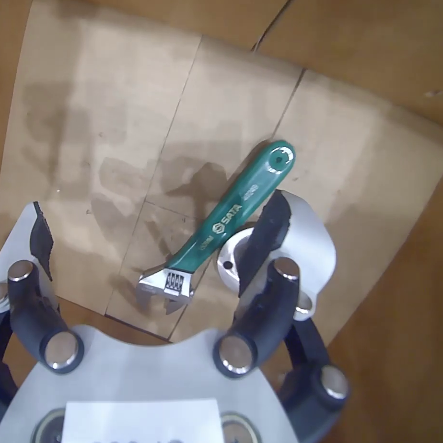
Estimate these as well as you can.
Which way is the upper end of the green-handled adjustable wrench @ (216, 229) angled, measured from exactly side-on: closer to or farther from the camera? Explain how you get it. Ends: upper (287, 142); lower (146, 311)
Axis, lower to upper (right, down, forward): x=0.61, y=-0.75, z=-0.26
Result: Closer.
